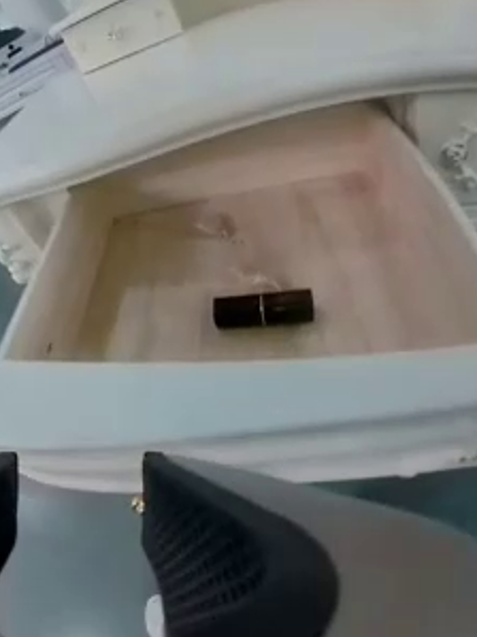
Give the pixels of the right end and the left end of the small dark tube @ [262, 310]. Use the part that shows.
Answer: [313, 304] and [213, 315]
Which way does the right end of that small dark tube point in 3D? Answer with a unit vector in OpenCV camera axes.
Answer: [0.98, -0.09, -0.15]
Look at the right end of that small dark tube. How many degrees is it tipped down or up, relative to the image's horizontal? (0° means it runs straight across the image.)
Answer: up by 6 degrees
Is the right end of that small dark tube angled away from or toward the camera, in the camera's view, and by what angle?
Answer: toward the camera by 5 degrees
